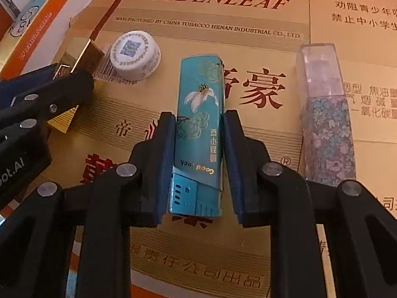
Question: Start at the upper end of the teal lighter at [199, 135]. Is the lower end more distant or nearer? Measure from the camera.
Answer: nearer

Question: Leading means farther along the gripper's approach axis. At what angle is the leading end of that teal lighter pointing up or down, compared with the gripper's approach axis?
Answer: 39° up

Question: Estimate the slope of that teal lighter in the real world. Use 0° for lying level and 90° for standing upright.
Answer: 1°

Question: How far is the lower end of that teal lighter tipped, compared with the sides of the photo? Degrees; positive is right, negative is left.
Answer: -2

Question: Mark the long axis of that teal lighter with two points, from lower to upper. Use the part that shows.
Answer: [196, 216] and [202, 54]

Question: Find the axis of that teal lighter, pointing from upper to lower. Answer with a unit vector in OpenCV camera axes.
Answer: x=-0.04, y=0.97, z=-0.25

